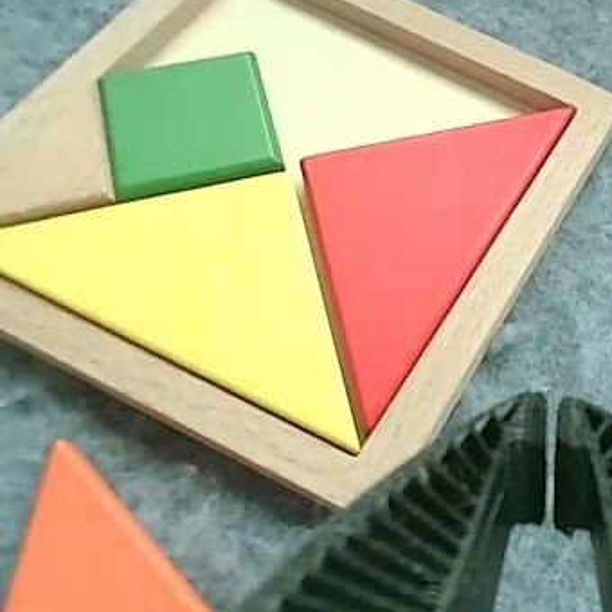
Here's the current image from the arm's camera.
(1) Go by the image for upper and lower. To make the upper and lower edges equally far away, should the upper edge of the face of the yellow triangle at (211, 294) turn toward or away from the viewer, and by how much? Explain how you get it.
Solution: Normal (right, down, forward): x=-0.15, y=-0.43, z=-0.89
Result: Turn it 27 deg toward the viewer
